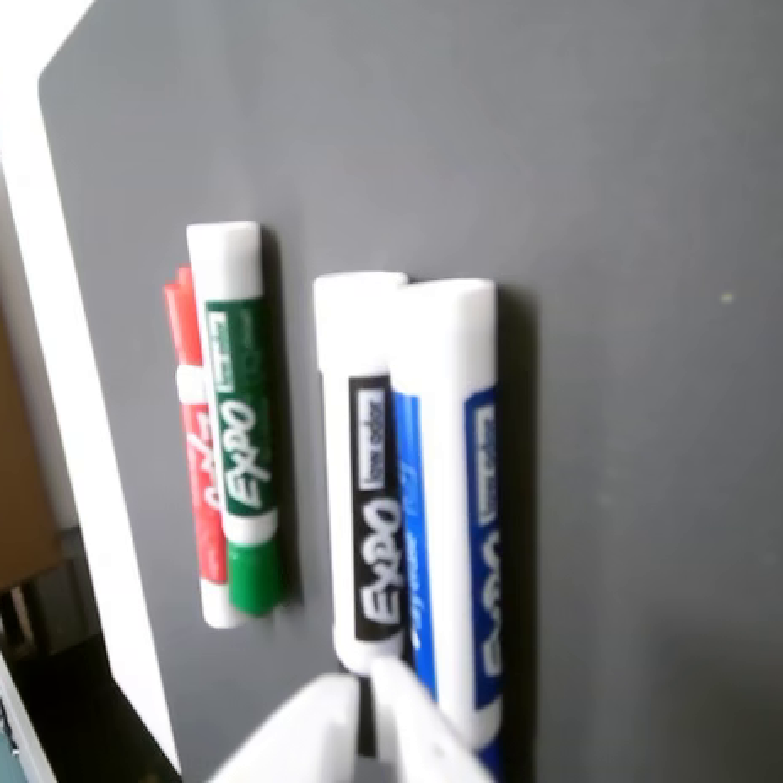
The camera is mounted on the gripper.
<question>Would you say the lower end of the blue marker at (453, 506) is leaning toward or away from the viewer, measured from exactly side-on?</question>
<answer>Away.</answer>
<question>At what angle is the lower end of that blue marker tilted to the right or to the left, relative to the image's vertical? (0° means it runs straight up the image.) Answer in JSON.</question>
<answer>{"direction": "right", "degrees": 3}</answer>
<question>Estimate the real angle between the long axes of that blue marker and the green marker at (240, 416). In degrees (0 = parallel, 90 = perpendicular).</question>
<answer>5°.</answer>
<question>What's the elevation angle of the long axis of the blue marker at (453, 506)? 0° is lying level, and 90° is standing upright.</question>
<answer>2°.</answer>
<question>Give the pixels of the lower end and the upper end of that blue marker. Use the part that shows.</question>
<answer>(469, 775) and (439, 280)</answer>
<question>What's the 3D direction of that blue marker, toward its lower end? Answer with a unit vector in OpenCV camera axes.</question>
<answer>[0.08, 0.95, 0.29]</answer>
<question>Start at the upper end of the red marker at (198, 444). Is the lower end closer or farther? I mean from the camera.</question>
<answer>Farther.</answer>
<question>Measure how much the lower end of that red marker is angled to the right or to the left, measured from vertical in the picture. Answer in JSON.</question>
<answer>{"direction": "right", "degrees": 7}</answer>
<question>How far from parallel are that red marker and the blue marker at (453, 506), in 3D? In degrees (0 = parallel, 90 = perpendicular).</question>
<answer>4°.</answer>
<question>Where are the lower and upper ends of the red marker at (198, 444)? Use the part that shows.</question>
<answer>(220, 629) and (176, 267)</answer>
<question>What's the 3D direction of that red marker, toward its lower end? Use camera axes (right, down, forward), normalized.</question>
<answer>[0.02, 0.95, 0.30]</answer>
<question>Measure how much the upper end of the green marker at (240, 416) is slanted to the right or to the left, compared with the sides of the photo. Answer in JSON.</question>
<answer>{"direction": "left", "degrees": 6}</answer>
